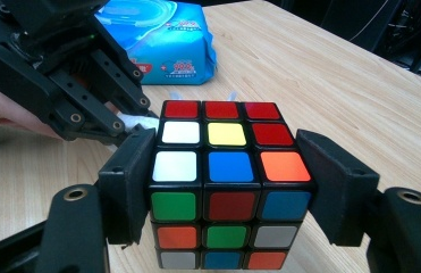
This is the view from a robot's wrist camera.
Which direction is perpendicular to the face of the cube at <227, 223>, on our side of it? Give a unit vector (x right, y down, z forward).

[0.06, 0.58, -0.81]

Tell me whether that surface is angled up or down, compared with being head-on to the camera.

down

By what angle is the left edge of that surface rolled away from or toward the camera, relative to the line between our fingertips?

toward by 2°

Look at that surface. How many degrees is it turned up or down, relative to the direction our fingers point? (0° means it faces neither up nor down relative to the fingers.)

down by 17°

